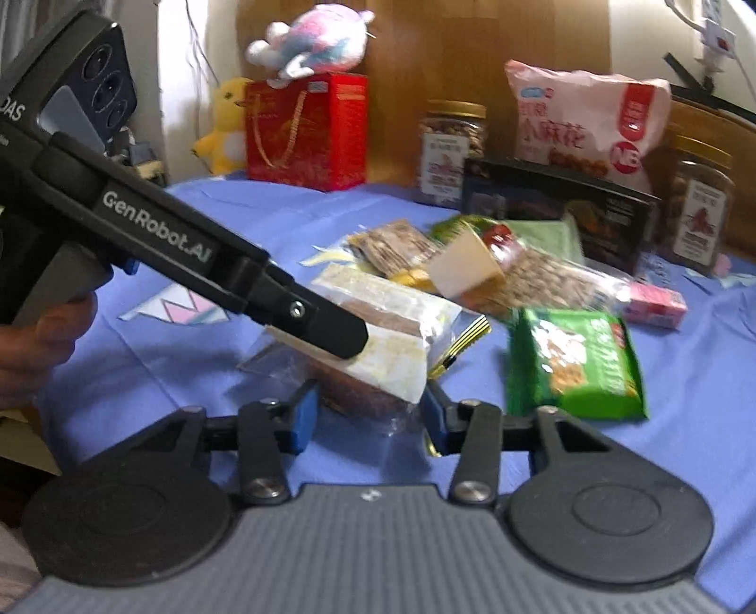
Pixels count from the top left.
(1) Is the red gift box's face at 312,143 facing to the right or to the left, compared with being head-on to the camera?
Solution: Left
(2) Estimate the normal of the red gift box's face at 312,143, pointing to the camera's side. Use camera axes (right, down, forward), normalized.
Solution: x=-0.47, y=0.46, z=-0.75
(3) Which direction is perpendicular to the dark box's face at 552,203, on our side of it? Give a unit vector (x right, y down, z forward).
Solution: x=-0.79, y=0.27, z=-0.55
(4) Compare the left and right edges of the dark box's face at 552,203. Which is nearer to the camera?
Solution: Right
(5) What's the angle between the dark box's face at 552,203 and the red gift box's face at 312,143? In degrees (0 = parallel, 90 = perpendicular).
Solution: 24°
